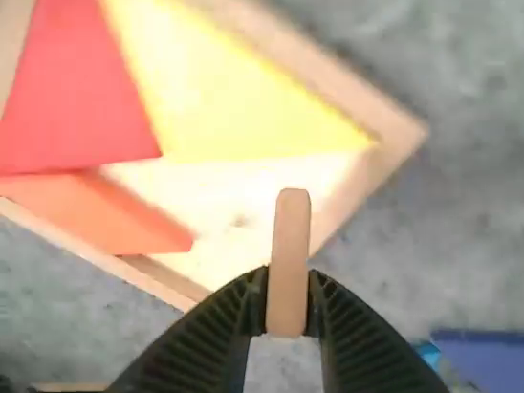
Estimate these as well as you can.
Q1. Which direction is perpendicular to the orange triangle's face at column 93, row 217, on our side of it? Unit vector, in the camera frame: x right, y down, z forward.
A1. (-0.16, 0.47, -0.87)

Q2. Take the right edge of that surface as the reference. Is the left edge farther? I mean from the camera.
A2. Yes.

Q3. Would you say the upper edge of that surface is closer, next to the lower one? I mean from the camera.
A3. Yes.

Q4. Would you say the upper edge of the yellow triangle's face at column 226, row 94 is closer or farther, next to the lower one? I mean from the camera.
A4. Closer.

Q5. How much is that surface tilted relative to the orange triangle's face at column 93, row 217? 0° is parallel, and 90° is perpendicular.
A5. 6 degrees.

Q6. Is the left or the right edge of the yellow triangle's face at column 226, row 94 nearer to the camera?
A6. Right.

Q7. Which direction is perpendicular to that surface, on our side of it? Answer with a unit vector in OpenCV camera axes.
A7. (-0.14, 0.56, -0.82)

